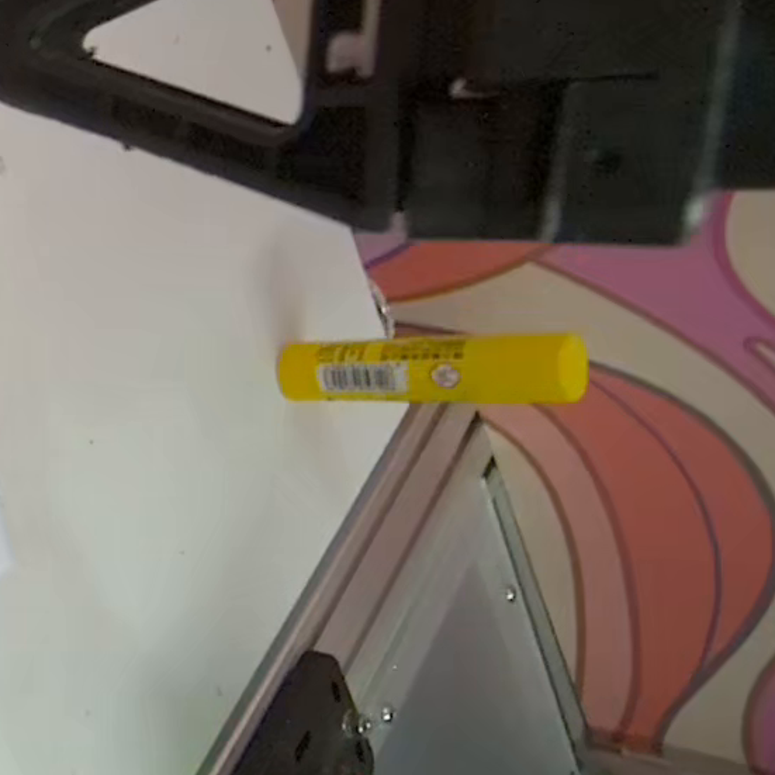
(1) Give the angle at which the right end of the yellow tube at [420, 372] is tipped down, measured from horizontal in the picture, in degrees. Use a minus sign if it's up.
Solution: -1
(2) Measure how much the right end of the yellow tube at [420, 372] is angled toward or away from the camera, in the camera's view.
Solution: Toward the camera by 18 degrees
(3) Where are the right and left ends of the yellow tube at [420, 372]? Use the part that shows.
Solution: [589, 370] and [277, 373]
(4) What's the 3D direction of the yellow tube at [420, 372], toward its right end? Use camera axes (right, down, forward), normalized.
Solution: x=0.95, y=-0.01, z=-0.33
